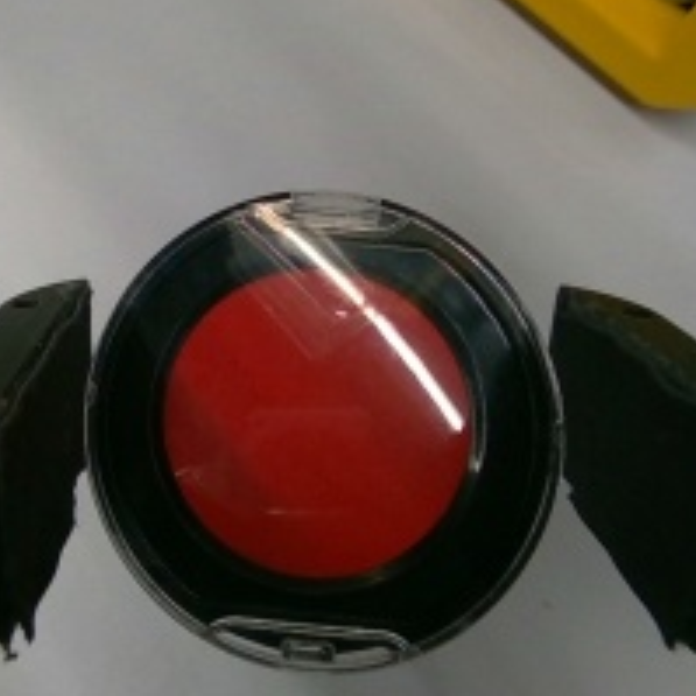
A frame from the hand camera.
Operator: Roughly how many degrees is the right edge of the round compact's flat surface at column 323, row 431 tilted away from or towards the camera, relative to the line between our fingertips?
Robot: towards the camera by 2 degrees
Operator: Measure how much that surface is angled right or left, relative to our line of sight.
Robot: right by 5 degrees
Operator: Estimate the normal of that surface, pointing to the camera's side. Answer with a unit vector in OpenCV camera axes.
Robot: (0.11, -0.18, -0.98)
